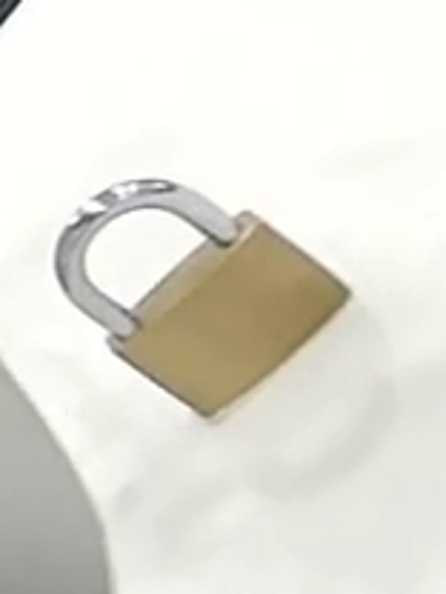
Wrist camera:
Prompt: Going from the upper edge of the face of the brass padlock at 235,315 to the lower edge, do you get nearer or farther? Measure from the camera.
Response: farther

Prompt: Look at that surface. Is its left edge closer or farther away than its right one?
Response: closer

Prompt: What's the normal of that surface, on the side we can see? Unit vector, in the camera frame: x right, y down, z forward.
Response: (0.28, 0.46, -0.84)

